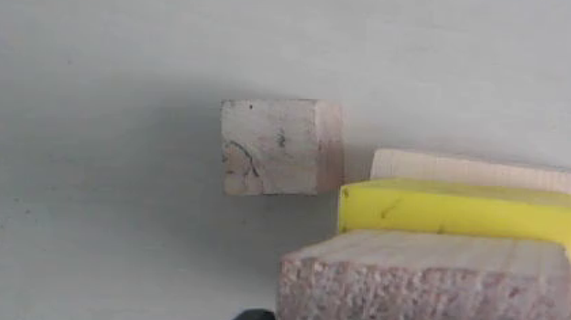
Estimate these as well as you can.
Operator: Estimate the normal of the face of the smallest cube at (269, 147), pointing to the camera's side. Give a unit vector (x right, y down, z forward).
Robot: (-0.35, -0.01, -0.94)
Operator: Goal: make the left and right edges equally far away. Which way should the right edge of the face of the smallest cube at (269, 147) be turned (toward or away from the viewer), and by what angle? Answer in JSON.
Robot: {"turn": "away", "degrees": 22}
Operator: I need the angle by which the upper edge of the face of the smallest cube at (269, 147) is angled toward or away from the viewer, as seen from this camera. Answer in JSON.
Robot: {"direction": "away", "degrees": 2}
